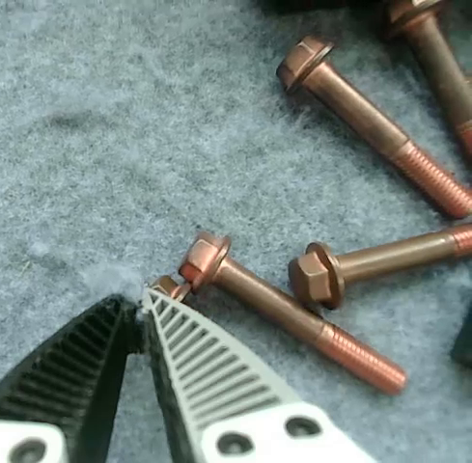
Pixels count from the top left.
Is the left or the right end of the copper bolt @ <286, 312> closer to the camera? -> the left end
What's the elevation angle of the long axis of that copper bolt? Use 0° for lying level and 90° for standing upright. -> 6°
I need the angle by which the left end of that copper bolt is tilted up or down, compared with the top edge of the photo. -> up by 33°
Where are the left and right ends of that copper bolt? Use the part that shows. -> <189, 249> and <403, 388>
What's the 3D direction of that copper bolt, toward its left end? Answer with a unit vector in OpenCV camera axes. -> (-0.82, -0.55, -0.14)
